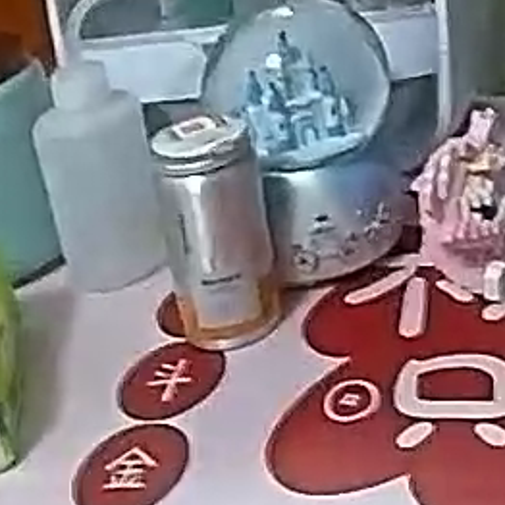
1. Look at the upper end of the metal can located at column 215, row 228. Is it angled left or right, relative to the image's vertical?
left
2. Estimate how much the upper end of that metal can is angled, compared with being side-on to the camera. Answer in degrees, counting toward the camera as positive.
23
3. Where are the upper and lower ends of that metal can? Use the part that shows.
column 196, row 113 and column 237, row 344
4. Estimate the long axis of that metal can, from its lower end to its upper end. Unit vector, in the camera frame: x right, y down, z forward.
(-0.17, -0.89, -0.42)
